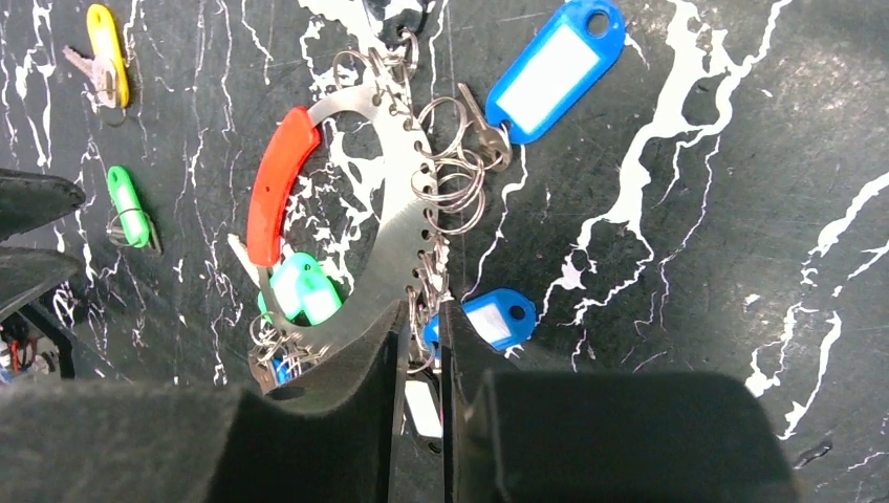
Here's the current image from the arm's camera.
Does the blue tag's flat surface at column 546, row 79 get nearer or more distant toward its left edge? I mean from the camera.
More distant
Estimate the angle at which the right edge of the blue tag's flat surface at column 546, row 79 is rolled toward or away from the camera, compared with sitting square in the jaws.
22 degrees toward the camera
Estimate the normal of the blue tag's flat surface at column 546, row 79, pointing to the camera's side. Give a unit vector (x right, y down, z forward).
(-0.37, 0.37, -0.85)
